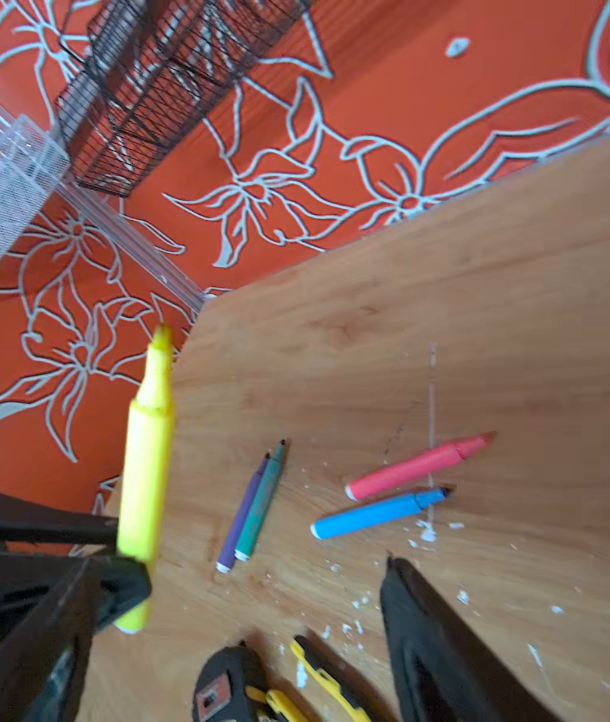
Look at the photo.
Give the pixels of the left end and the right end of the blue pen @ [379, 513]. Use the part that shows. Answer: [311, 533] and [451, 492]
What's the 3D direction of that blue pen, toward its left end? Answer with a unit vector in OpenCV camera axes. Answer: (-0.81, 0.43, 0.40)
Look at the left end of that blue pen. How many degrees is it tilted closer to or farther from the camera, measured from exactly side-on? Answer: farther by 23 degrees
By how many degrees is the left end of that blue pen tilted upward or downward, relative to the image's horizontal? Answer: down by 16 degrees
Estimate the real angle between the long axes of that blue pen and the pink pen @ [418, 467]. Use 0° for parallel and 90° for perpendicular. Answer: 3 degrees
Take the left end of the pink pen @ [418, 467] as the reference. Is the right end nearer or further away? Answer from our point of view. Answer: nearer
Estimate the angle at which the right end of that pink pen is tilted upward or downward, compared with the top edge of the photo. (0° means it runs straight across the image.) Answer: up by 22 degrees
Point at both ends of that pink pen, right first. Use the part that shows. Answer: [496, 435] and [347, 495]
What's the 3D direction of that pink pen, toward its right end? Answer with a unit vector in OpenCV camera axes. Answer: (0.80, -0.47, -0.37)
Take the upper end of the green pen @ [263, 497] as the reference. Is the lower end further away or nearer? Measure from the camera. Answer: nearer
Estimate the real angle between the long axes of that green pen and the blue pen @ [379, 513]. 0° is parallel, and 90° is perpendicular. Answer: 63 degrees
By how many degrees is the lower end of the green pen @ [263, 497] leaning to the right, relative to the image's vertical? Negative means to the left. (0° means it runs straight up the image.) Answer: -20
